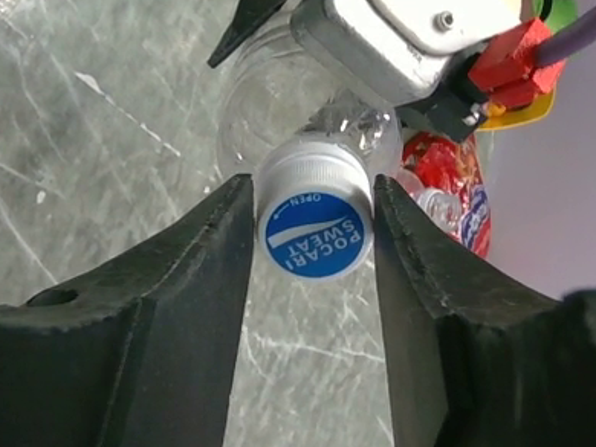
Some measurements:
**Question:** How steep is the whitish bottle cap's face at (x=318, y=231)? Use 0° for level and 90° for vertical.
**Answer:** 52°.

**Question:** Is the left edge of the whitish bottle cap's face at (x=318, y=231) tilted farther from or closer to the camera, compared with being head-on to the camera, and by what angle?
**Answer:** Farther by 1°.

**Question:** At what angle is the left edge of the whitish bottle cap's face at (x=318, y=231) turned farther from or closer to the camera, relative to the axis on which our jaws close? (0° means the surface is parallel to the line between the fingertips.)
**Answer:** Closer by 1°.

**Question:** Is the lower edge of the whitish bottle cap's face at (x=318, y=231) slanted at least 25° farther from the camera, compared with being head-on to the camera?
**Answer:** Yes.

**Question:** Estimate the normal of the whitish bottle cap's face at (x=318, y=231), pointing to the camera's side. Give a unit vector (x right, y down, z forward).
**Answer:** x=-0.04, y=0.54, z=-0.84

